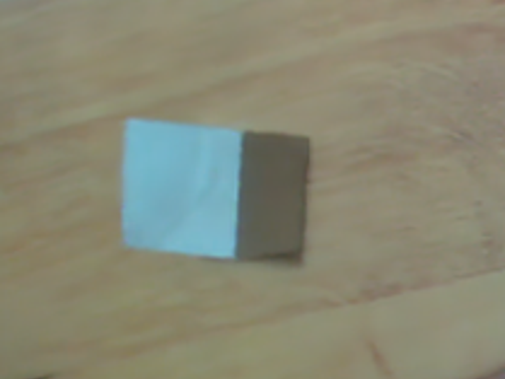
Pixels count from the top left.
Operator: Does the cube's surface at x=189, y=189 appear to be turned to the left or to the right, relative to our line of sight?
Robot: Left
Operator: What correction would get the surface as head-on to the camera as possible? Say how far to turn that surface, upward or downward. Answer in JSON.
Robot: {"turn": "up", "degrees": 2}
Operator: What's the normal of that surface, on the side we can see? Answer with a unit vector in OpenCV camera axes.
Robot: x=-0.48, y=0.03, z=-0.88
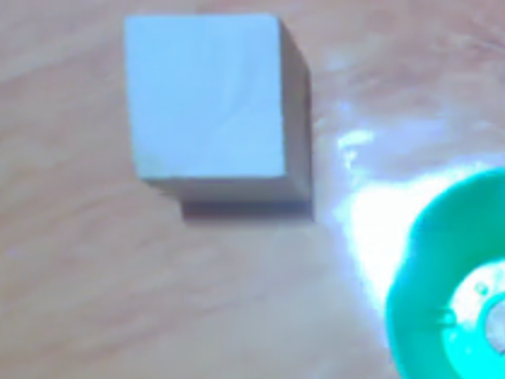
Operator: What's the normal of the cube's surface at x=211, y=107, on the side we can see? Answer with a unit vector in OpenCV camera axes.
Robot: x=-0.20, y=-0.13, z=-0.97
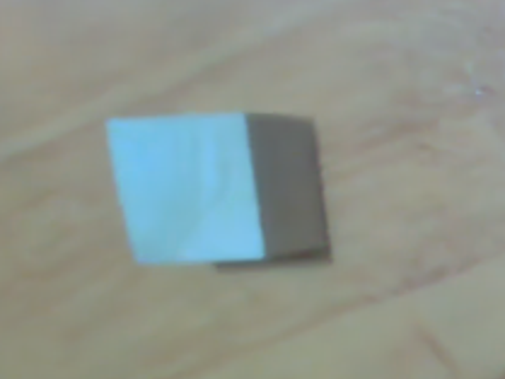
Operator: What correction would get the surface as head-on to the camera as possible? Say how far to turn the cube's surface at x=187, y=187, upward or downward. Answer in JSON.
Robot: {"turn": "up", "degrees": 4}
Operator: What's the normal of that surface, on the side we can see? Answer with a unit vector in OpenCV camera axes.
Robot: x=-0.43, y=0.06, z=-0.90
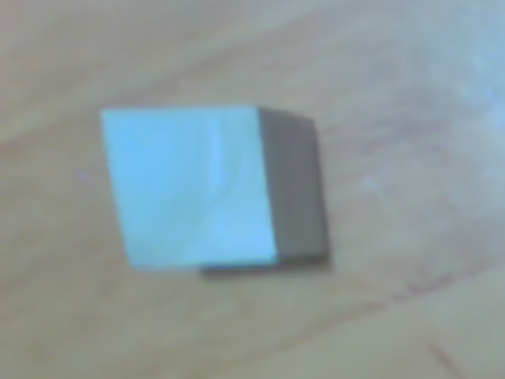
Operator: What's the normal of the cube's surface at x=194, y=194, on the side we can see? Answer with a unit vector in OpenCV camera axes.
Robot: x=-0.35, y=0.03, z=-0.94
